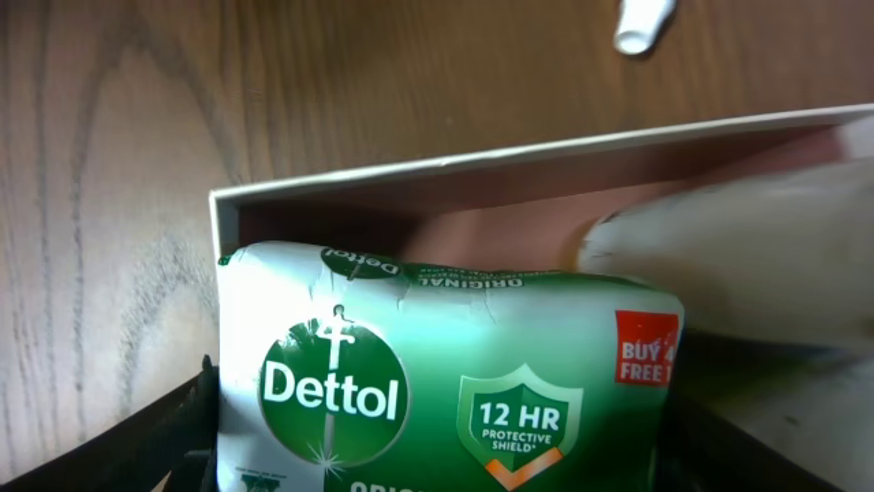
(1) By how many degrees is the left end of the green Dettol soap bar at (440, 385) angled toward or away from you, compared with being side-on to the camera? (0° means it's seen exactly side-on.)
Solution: 2 degrees away from me
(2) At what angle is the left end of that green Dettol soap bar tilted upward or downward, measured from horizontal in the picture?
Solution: 2 degrees upward
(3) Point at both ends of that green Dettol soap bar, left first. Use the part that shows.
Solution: (196, 375) and (689, 392)
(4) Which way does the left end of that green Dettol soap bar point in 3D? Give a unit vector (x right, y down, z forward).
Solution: [-1.00, -0.02, 0.04]
